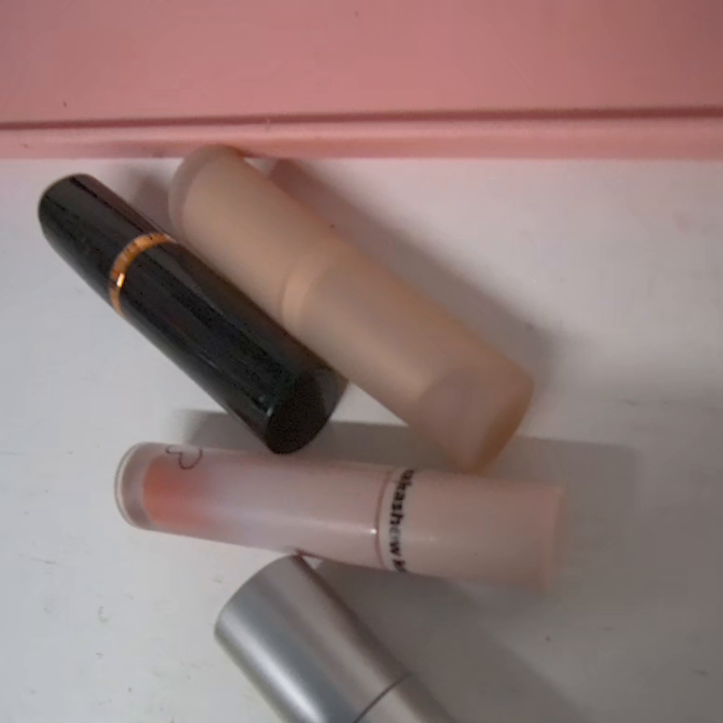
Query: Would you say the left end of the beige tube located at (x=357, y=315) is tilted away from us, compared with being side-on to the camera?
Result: Yes
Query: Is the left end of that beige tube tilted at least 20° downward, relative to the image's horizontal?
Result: No
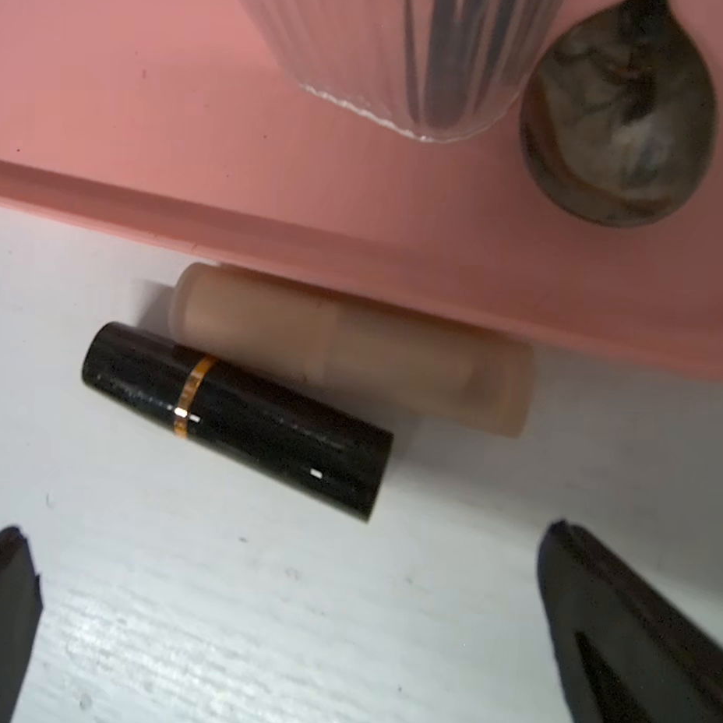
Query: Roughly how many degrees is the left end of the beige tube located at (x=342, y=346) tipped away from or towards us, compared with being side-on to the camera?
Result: 7° away
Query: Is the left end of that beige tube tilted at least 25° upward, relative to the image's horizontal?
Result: No
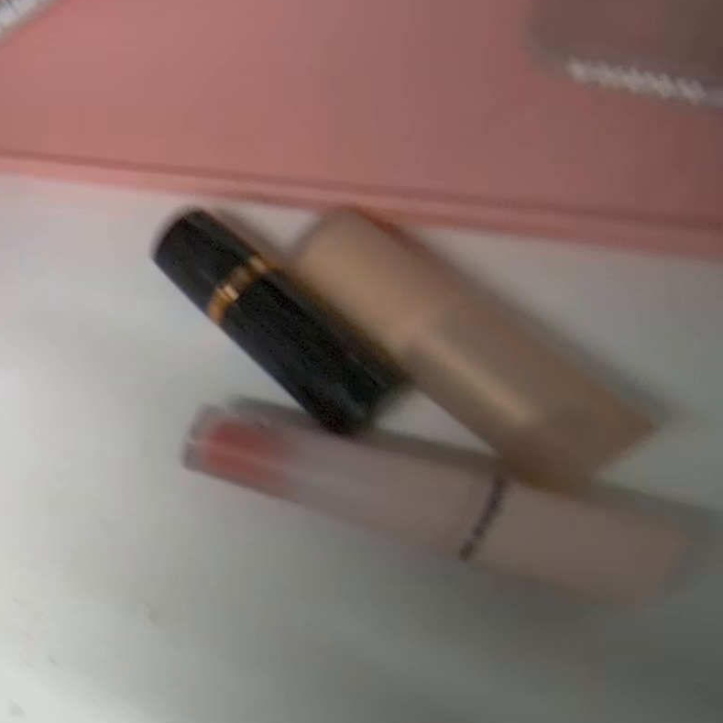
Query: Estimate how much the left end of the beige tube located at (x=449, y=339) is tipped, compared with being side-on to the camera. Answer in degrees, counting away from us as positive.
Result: 15
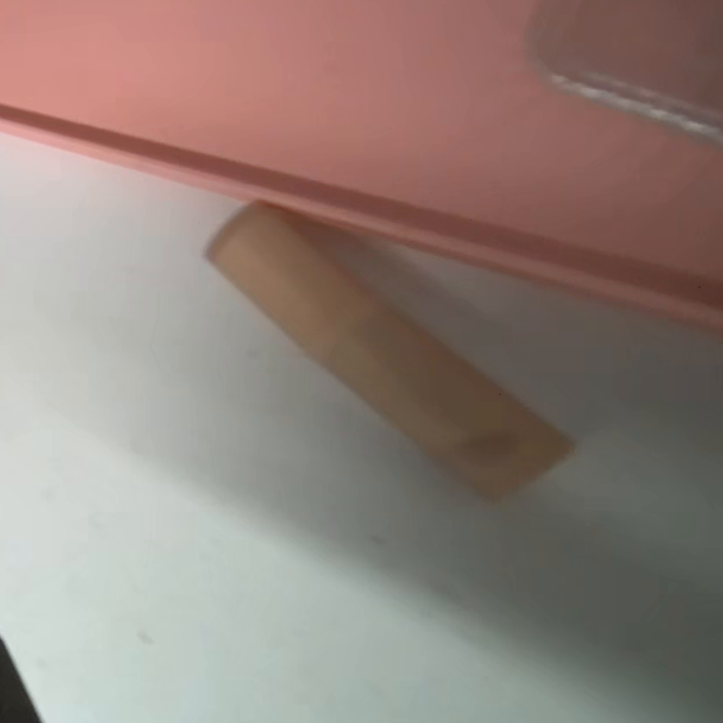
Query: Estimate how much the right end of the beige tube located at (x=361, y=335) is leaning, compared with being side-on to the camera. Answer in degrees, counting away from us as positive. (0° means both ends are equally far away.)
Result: -8
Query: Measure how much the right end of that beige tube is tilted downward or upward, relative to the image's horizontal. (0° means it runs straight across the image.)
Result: 40° down
